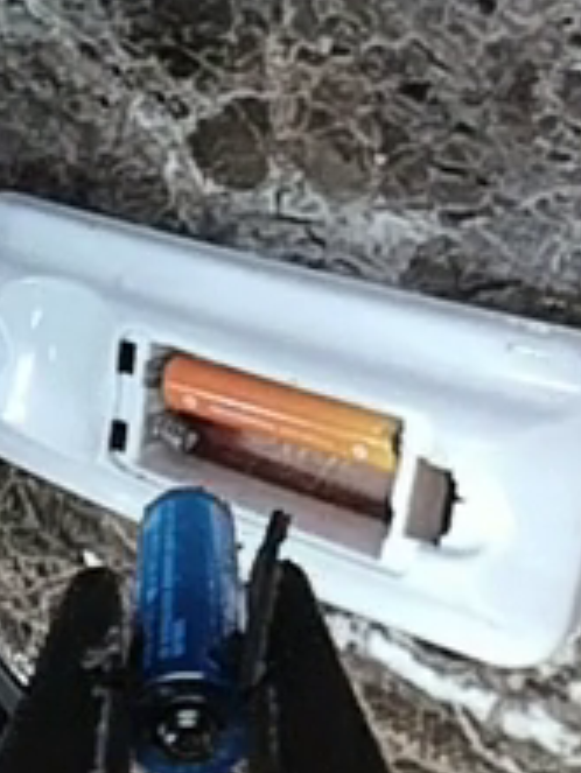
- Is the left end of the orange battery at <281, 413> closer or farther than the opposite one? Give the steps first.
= Ends: left <161, 377>; right <403, 447>
Axis, right to left (right, down, forward): (-0.83, -0.23, 0.51)
Result: Farther.
